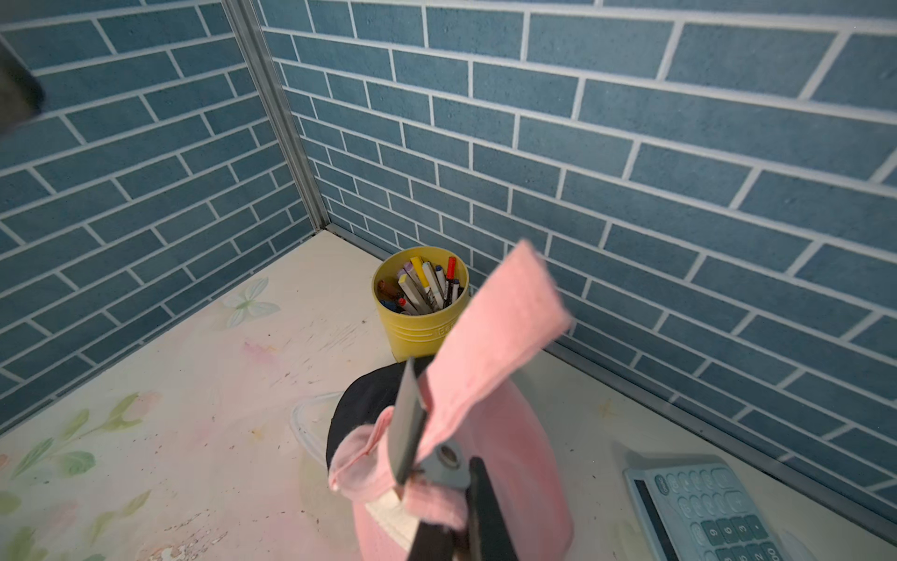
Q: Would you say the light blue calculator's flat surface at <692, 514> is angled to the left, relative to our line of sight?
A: no
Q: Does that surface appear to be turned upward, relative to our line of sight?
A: yes
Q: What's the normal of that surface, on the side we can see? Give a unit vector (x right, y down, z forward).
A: [0.08, -0.72, -0.69]
